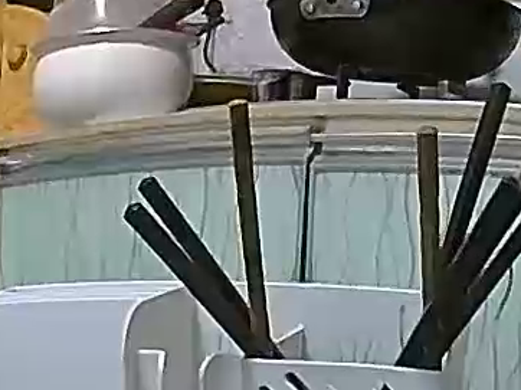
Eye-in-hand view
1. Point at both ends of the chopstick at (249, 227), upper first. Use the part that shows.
(238, 102) and (263, 354)
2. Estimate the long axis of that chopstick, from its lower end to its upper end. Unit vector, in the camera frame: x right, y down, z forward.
(-0.10, -0.94, -0.34)
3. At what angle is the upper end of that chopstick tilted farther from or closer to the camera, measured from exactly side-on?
22 degrees closer
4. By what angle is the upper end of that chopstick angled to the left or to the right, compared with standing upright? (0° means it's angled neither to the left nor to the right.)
8 degrees left
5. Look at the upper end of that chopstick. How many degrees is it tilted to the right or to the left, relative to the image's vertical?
6 degrees left
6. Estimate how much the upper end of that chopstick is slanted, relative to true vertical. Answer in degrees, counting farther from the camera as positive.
-19
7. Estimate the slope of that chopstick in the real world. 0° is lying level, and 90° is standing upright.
69 degrees
